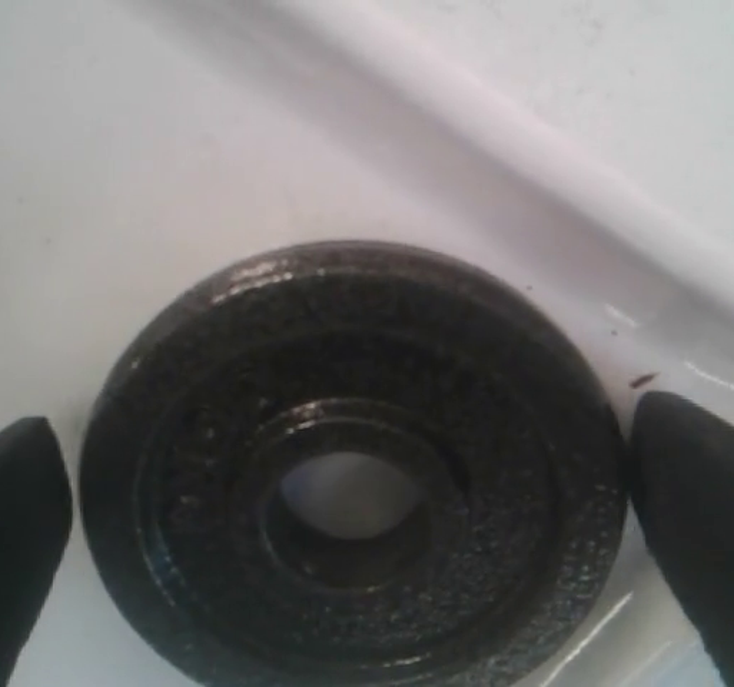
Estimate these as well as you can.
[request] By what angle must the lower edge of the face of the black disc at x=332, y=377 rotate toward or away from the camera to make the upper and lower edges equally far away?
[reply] Turn it toward the camera by 22 deg
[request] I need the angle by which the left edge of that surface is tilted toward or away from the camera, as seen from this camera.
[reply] Toward by 1 deg
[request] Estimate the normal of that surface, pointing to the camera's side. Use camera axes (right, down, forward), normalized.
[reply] x=0.06, y=0.33, z=-0.94
